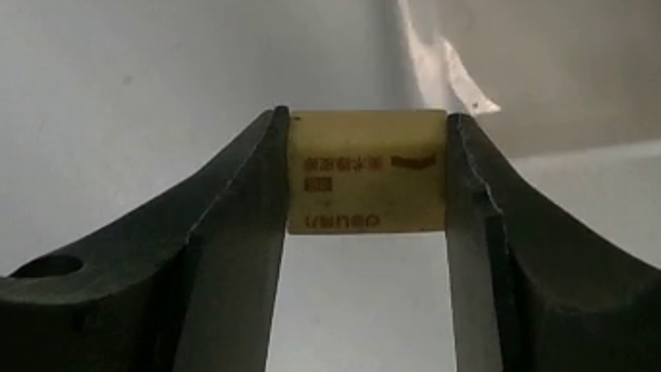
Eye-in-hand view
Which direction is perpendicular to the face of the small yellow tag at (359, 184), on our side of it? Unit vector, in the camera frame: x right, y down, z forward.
(-0.03, 0.52, -0.86)

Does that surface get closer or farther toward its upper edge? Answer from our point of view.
Closer.

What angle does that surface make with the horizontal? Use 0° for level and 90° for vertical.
21°.

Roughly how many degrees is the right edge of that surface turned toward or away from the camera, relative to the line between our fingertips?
3° away.

